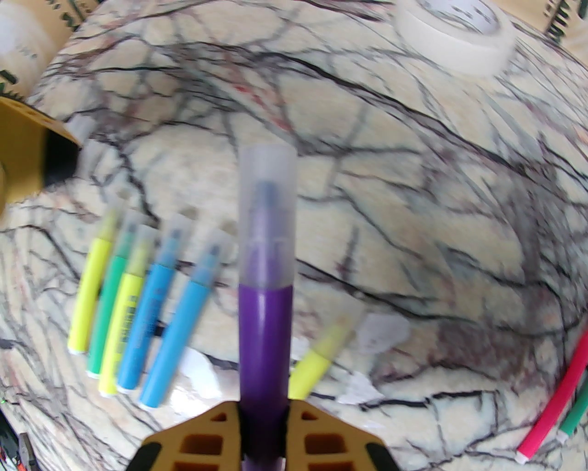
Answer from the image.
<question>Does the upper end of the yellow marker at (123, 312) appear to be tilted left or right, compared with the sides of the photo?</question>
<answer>right</answer>
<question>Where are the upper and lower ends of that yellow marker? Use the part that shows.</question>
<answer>(150, 227) and (103, 396)</answer>
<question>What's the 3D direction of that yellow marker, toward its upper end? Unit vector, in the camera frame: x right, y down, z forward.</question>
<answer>x=0.29, y=-0.94, z=0.21</answer>
